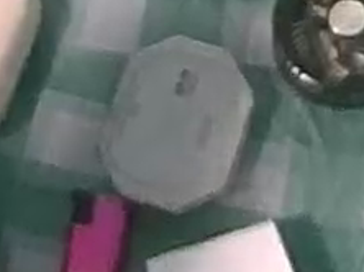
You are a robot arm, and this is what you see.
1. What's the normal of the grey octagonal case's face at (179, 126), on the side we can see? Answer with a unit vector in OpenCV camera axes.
x=-0.12, y=-0.20, z=-0.97
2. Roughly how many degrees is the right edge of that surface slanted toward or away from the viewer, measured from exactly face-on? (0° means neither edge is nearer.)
7° toward the viewer
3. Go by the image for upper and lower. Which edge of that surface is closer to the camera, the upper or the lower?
the lower edge
